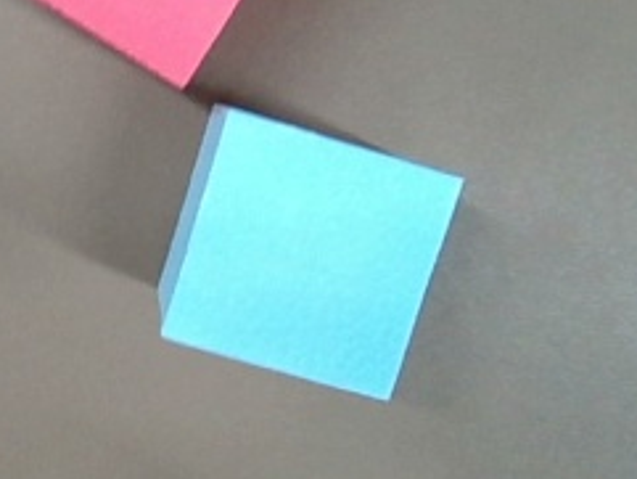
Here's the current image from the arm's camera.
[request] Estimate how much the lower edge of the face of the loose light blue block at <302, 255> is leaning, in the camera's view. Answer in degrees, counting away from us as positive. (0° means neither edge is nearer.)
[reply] 9
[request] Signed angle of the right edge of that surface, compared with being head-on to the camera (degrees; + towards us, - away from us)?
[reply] -9
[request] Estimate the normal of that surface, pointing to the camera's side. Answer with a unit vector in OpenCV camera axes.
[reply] (0.17, 0.14, -0.98)
